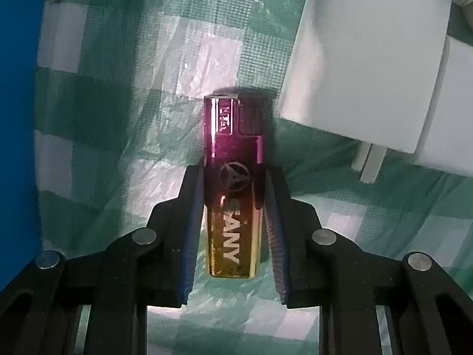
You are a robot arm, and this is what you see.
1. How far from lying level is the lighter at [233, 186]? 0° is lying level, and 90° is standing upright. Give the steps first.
Ends: lower [232, 277]; upper [233, 93]
Axis, upper to lower (right, down, forward): (0.00, 0.96, 0.30)
Up: (-0.04, 0.35, -0.94)
Result: 3 degrees
